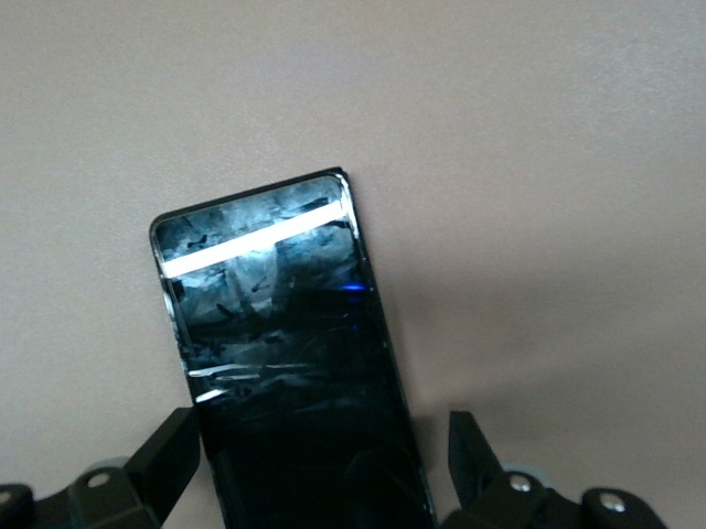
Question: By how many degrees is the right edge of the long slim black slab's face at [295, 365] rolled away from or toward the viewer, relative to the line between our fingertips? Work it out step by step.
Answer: Normal (right, down, forward): [0.00, 0.01, -1.00]
Line between the fingertips: [1.00, -0.01, 0.00]
Result: 0 degrees

